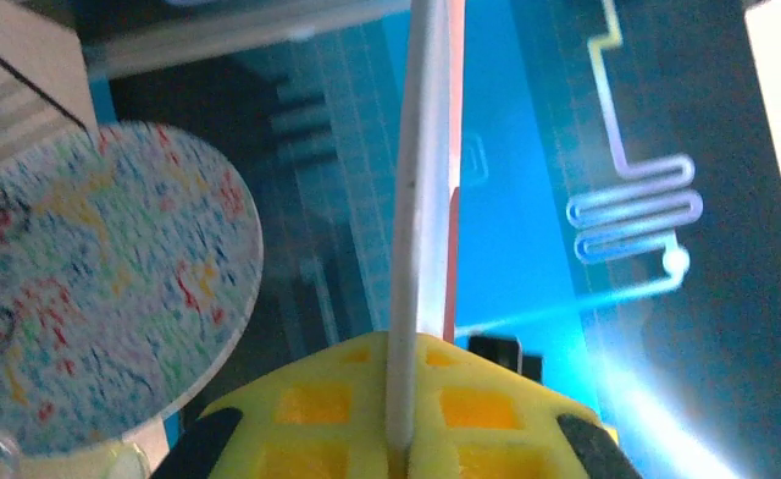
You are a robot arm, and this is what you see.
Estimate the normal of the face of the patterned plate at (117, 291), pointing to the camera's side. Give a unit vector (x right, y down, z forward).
[0.03, -0.36, -0.93]
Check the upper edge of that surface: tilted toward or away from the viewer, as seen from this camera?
away from the viewer
